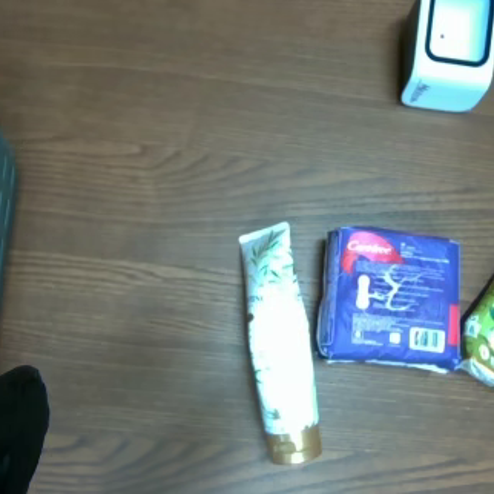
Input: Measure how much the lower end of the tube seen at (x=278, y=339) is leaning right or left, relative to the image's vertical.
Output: 8° right
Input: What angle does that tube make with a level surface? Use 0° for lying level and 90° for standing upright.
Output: 3°
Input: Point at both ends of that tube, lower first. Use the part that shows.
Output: (x=296, y=463) and (x=262, y=225)
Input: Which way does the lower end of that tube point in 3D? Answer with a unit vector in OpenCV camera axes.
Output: x=0.14, y=0.98, z=-0.12
